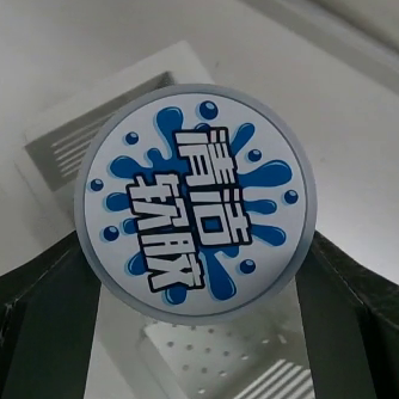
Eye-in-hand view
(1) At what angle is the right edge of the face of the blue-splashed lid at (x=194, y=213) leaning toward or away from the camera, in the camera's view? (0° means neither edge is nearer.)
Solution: 1° away.
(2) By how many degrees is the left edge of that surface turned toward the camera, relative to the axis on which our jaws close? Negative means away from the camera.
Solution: 4
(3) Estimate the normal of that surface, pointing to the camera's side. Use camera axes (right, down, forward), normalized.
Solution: [0.02, -0.01, -1.00]
